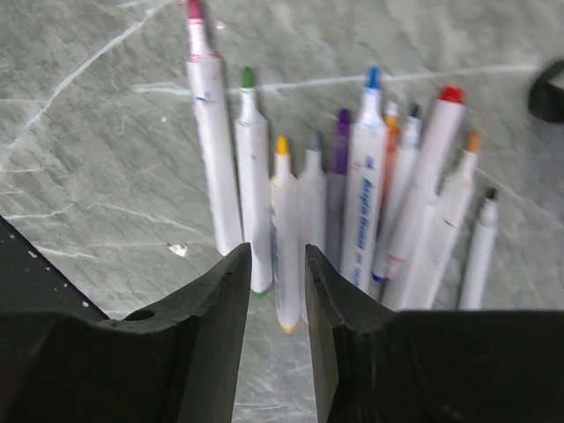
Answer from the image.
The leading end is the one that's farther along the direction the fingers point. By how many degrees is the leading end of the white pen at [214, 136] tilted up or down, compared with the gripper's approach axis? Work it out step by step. Ends: upper [194, 0]; lower [232, 253]
Axis, lower to upper (right, down, forward): [-0.06, -0.89, -0.46]
Fingers: [0.02, -0.77, 0.64]
Result: 67° up
